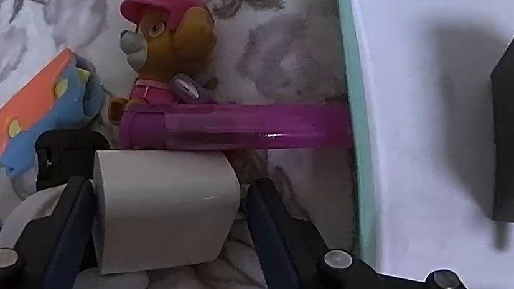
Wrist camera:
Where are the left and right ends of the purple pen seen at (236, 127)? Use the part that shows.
(119, 127) and (352, 125)
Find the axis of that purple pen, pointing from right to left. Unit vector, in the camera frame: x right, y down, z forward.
x=-1.00, y=0.00, z=-0.09
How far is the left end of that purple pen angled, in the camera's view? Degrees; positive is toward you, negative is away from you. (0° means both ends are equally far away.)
2
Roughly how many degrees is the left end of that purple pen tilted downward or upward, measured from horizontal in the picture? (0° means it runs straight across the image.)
0 degrees
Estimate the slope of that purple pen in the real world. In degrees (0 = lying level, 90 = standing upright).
22 degrees
